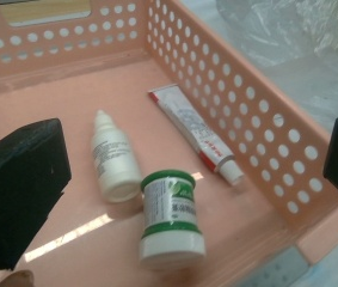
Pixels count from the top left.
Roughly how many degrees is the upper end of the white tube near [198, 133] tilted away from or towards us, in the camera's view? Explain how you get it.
Ends: upper [157, 85]; lower [239, 181]
Axis, lower to upper (right, down, forward): (-0.48, -0.66, 0.57)
Result: 35 degrees away from us
